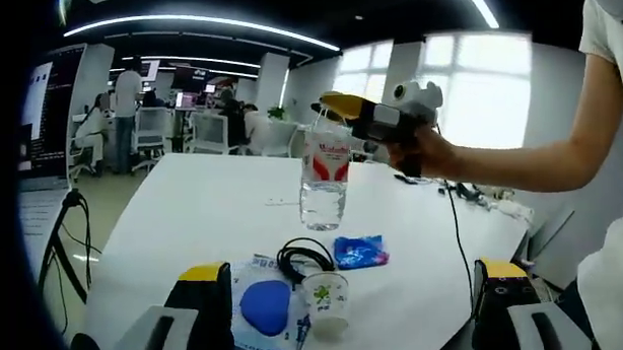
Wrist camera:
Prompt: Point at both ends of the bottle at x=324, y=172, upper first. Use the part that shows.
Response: x=331, y=114 and x=318, y=230

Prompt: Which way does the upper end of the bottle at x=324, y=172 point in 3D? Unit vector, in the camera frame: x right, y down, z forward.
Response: [0.11, -0.99, -0.11]

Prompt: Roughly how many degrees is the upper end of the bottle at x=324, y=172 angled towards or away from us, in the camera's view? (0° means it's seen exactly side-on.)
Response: 6 deg towards.

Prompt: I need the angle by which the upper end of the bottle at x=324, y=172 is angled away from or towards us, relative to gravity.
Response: 10 deg away.

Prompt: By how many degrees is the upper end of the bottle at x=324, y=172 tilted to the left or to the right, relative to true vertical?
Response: 4 deg left.

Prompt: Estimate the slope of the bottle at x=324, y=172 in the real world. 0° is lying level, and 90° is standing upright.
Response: 80 deg.

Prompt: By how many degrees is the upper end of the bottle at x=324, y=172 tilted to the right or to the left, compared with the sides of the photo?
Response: 7 deg right.

